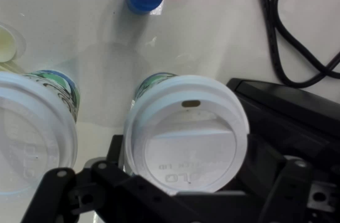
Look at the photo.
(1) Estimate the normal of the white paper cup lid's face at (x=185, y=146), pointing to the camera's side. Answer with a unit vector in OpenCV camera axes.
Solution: (0.15, 0.35, -0.92)
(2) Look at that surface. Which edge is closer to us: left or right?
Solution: the left edge
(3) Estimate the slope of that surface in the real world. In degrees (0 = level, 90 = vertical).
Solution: 3°
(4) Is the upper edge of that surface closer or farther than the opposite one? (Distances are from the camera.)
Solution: closer
